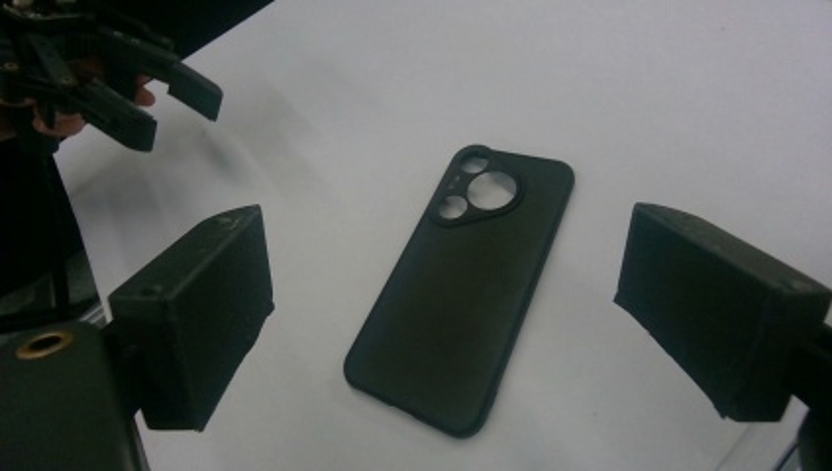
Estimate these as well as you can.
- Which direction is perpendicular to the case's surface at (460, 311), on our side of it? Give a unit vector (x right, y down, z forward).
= x=-0.27, y=-0.53, z=-0.80
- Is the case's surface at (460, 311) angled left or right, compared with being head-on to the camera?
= left
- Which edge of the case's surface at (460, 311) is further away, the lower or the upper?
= upper
